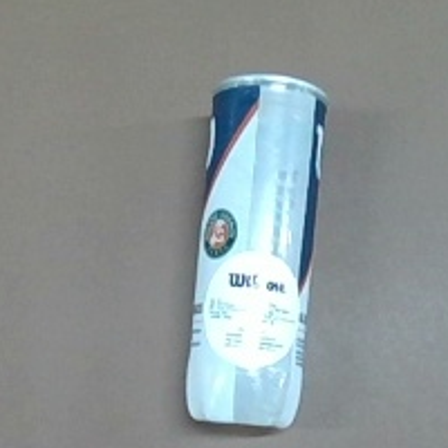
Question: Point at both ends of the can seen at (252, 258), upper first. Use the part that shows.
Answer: (259, 73) and (244, 424)

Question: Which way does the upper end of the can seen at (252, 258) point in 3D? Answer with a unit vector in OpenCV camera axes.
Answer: x=0.04, y=-0.99, z=0.17

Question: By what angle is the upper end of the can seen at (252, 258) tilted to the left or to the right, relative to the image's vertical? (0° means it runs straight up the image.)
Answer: 2 deg to the right

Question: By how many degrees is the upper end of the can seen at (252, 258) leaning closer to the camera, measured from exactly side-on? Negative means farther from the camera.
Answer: -8

